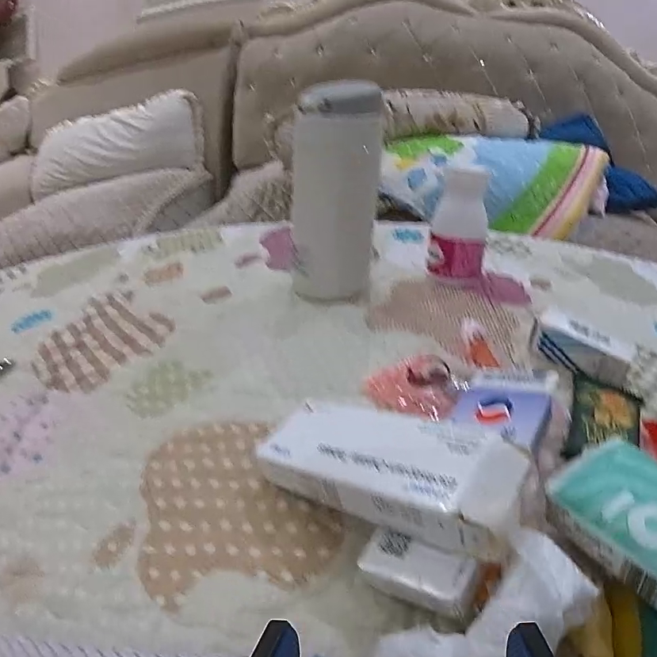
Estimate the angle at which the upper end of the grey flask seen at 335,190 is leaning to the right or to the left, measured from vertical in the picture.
2° to the right
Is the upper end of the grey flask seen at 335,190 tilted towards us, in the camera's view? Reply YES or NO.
YES
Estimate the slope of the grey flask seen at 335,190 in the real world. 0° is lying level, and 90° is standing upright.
88°
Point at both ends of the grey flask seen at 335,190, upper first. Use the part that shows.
342,80 and 332,302
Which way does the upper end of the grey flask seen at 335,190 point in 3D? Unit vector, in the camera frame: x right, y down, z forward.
(-0.01, -0.85, -0.53)
